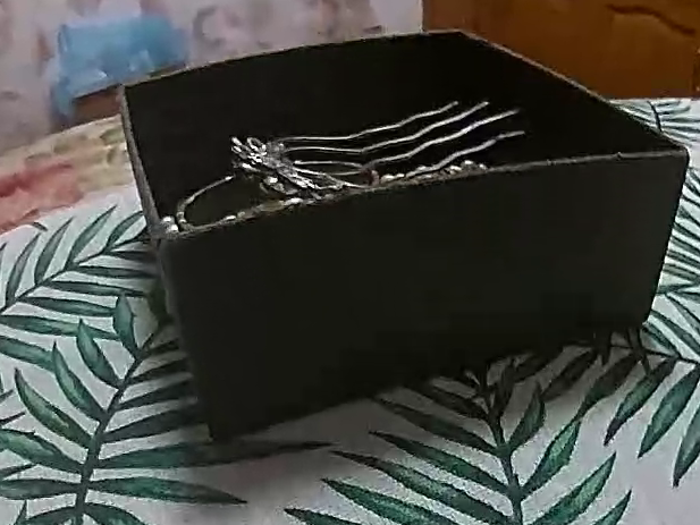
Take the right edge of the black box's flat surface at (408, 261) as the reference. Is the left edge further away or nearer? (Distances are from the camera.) nearer
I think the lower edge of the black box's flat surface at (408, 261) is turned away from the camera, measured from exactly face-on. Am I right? yep
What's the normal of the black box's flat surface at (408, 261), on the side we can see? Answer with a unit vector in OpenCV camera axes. [0.34, 0.50, -0.79]
